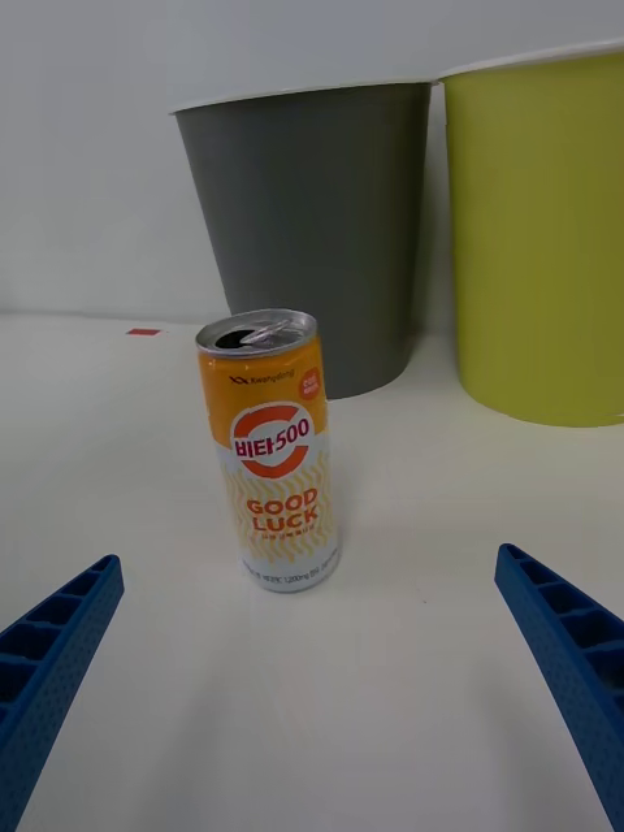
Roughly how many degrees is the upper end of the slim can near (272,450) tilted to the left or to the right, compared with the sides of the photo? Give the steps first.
Ends: upper (255,312); lower (290,592)
Result: To the left by 7°

